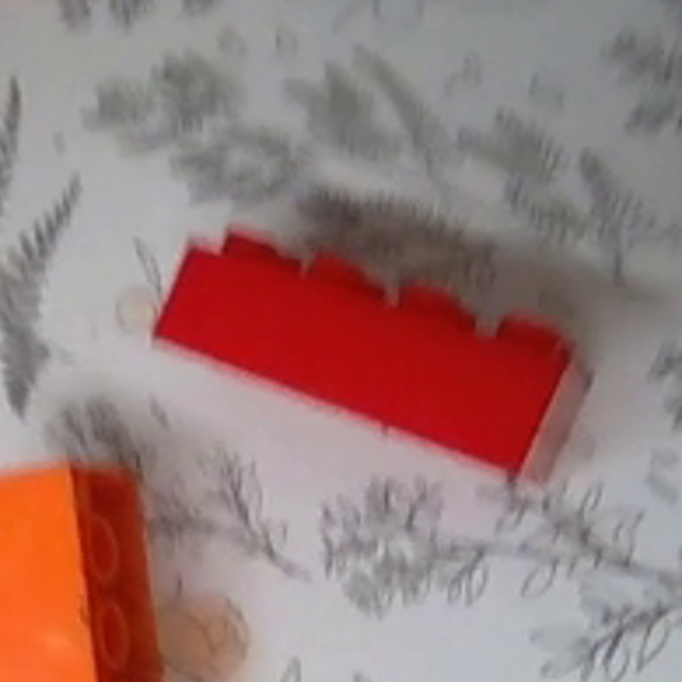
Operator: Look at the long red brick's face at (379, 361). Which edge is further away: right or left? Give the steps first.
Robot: Normal (right, down, forward): x=-0.26, y=-0.12, z=-0.96
Result: left
